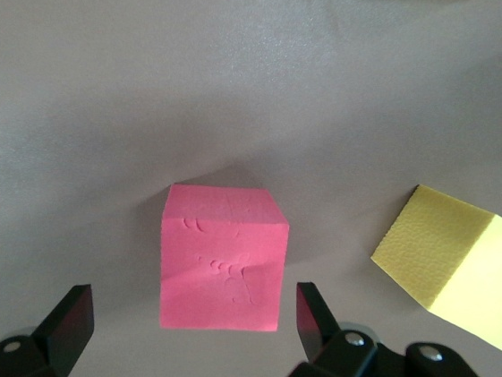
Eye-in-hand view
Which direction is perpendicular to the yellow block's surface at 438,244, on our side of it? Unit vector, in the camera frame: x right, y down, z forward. x=-0.84, y=-0.44, z=-0.31
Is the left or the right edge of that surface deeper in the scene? the left edge
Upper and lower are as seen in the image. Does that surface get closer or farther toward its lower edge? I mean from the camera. closer
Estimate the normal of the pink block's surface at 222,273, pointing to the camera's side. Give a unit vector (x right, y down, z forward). x=0.13, y=0.26, z=-0.96
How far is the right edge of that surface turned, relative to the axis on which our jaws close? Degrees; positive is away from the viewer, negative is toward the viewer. 2
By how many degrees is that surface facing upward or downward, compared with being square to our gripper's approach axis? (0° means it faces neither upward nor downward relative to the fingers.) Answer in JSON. {"direction": "down", "degrees": 4}
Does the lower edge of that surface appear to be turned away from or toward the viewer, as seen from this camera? away
